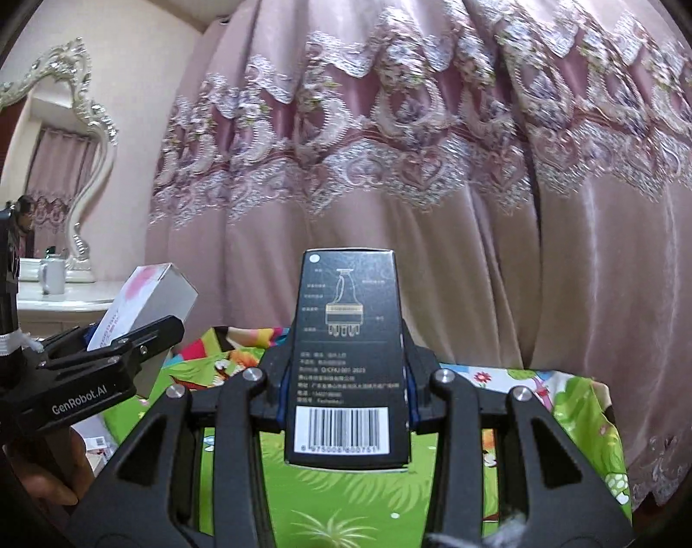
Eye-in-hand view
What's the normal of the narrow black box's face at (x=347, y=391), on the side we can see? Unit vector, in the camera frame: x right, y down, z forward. [-0.02, -0.60, -0.80]
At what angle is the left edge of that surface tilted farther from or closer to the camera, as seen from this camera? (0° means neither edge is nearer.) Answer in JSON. {"direction": "farther", "degrees": 1}
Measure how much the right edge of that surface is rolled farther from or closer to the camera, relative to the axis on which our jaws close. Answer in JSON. {"direction": "none", "degrees": 0}
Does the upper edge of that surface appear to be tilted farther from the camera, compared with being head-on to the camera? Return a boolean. True
